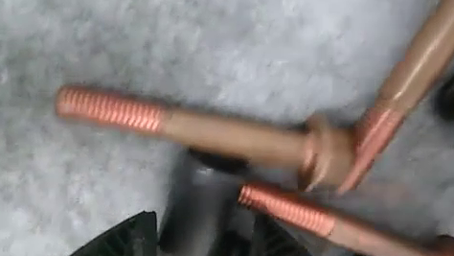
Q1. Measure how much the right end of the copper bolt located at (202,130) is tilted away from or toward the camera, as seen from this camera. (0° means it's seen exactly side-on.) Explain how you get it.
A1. Ends: right (352,164); left (56,97)
Axis, left to right (right, down, forward): x=0.96, y=0.22, z=0.16
Result: 7° away

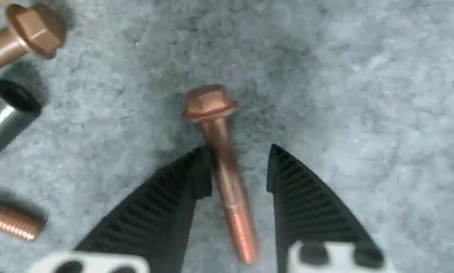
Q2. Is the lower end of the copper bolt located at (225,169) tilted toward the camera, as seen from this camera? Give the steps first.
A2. Ends: lower (249,263); upper (204,86)
Axis, upper to lower (right, down, forward): x=0.22, y=0.91, z=0.36
Result: no

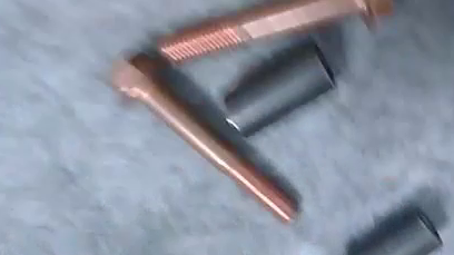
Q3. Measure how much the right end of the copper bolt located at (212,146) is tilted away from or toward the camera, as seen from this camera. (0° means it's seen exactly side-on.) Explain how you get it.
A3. Ends: right (293,217); left (117,63)
Axis, left to right (right, down, forward): x=0.75, y=0.67, z=-0.02
Result: 1° toward

